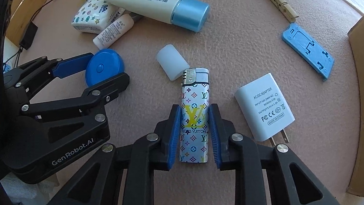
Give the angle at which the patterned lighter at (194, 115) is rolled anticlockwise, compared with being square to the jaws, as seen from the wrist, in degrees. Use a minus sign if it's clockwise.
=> -3
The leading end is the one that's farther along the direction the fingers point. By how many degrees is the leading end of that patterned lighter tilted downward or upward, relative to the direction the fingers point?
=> upward by 54 deg
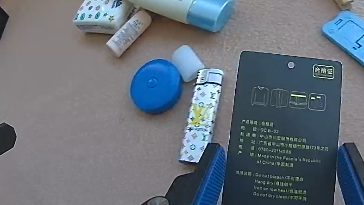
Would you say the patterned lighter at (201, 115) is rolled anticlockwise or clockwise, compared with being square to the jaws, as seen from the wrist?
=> clockwise
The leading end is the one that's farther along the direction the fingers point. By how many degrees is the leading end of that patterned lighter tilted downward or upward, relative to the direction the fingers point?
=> upward by 47 deg
